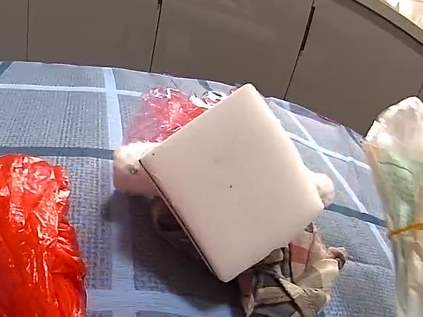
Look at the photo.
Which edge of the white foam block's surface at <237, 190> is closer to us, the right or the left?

The left edge.

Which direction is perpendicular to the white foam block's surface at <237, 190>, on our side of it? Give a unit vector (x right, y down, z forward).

(0.23, -0.02, -0.97)

